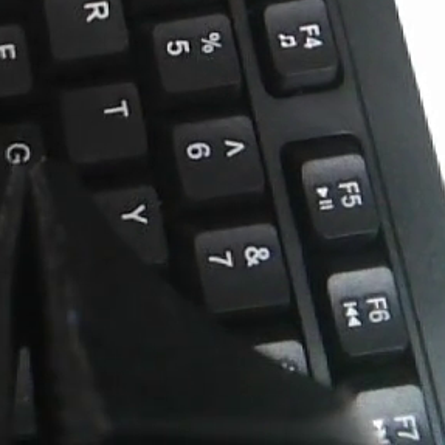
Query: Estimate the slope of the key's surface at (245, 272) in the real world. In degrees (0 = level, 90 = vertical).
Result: 3 degrees
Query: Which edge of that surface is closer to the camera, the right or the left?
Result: the left edge
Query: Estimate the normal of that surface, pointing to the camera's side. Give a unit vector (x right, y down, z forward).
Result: (0.21, 0.00, -0.98)
